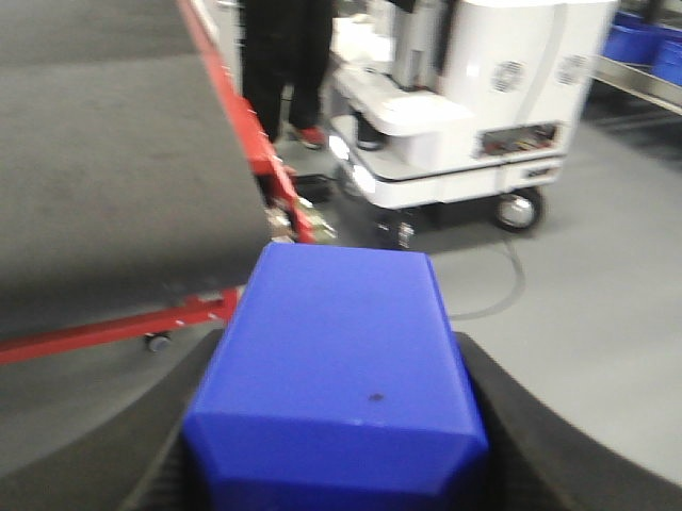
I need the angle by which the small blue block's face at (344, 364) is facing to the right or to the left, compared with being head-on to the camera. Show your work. Normal (right, down, forward): x=0.04, y=-0.88, z=-0.46
Result: right by 4°
